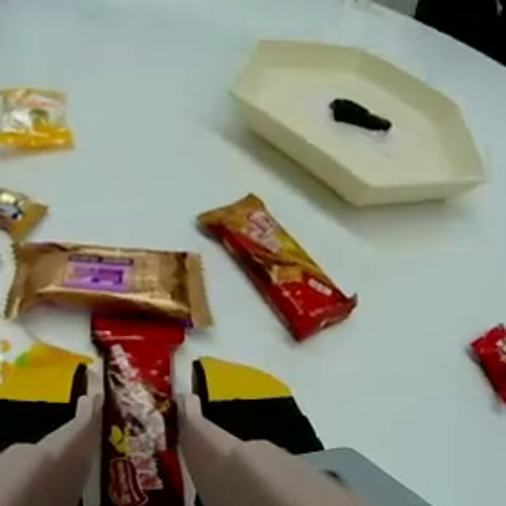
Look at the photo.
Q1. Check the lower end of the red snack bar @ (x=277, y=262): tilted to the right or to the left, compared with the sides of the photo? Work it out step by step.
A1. Ends: lower (x=331, y=331); upper (x=222, y=194)
Result: to the right

